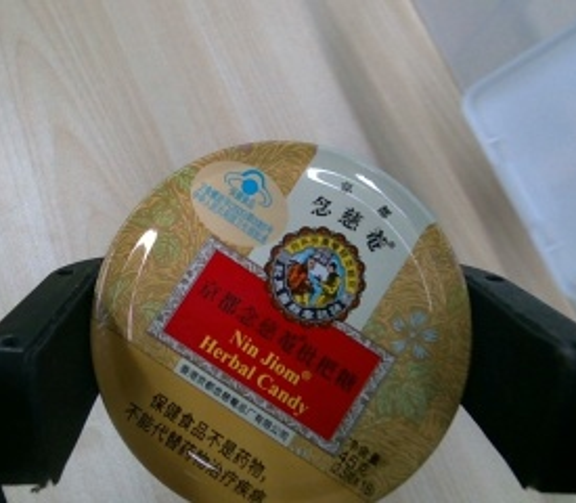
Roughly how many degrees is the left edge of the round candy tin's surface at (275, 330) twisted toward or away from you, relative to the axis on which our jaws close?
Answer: away from me by 2°
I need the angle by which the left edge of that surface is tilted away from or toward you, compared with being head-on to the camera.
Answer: toward me by 4°
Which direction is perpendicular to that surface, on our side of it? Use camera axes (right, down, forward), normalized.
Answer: x=0.10, y=-0.01, z=-0.99
